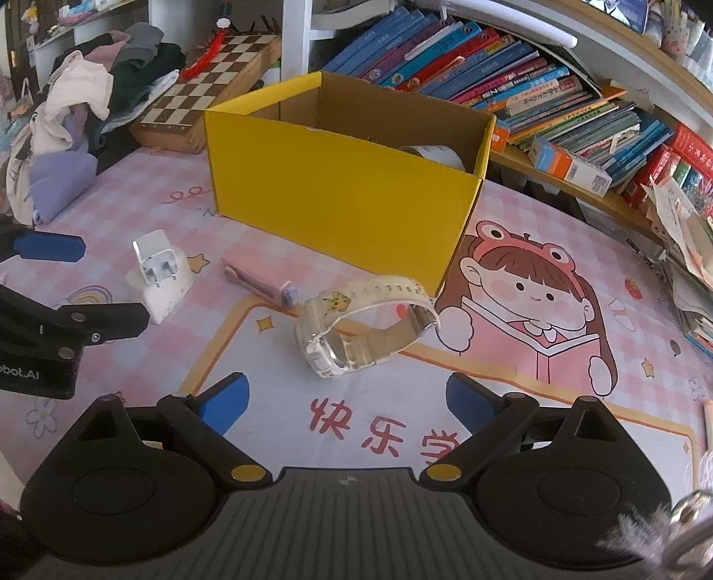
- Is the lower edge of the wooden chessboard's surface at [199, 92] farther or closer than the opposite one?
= closer
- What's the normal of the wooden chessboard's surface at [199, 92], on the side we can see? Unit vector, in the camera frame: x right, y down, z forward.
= [-0.03, -0.31, -0.95]
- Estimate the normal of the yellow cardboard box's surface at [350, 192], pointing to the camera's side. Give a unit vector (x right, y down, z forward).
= [-0.41, 0.65, -0.64]
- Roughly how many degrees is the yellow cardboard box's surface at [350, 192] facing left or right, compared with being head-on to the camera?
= 28° left
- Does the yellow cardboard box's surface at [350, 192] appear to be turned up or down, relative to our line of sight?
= down
